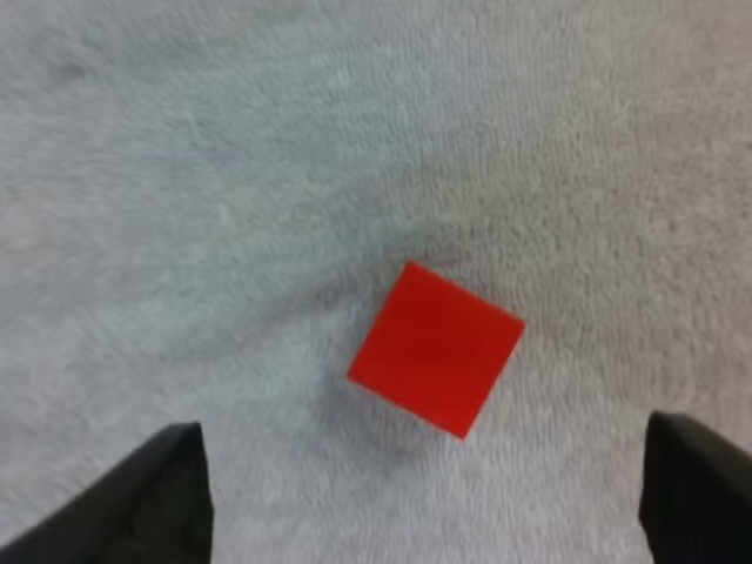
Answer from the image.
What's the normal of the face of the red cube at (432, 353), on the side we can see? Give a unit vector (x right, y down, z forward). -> x=-0.08, y=-0.07, z=-0.99
